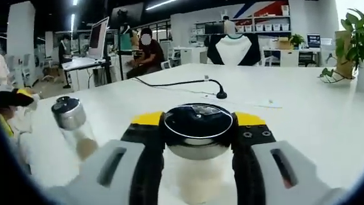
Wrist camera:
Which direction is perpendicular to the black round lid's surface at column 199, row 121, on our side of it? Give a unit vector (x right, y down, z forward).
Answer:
(-0.01, -0.87, -0.49)
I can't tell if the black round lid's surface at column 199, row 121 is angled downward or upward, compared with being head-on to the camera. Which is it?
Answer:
up
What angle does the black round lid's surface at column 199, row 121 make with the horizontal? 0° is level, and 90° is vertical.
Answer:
5 deg
